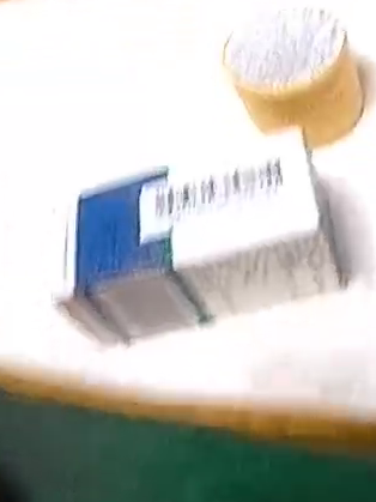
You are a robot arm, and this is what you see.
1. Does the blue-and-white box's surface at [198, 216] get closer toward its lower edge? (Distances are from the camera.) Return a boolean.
True
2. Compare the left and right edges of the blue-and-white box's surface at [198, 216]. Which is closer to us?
Right
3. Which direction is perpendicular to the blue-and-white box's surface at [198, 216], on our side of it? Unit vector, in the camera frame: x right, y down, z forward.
[-0.34, -0.52, -0.79]
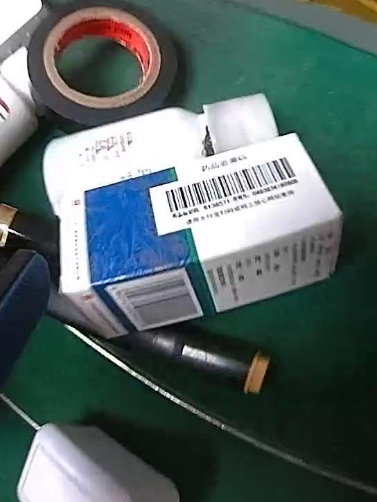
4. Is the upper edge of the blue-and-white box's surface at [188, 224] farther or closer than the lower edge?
Farther
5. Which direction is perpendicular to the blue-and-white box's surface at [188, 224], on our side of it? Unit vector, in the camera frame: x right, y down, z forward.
[-0.17, -0.39, -0.90]
